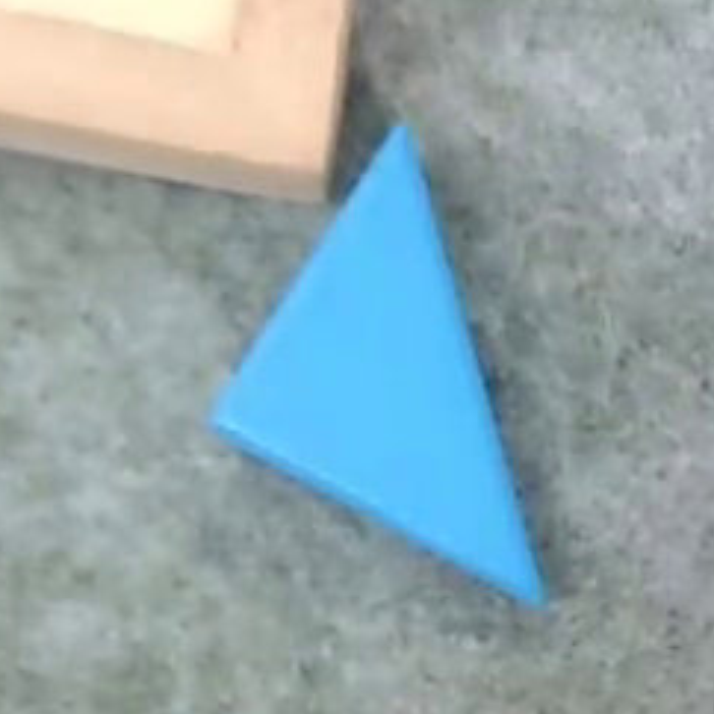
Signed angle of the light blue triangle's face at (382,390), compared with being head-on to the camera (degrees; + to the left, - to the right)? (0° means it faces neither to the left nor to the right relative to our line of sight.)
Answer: 0
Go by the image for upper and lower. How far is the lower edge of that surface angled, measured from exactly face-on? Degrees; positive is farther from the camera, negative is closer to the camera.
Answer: -12
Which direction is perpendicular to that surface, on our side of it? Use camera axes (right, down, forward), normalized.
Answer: x=-0.01, y=-0.22, z=-0.97
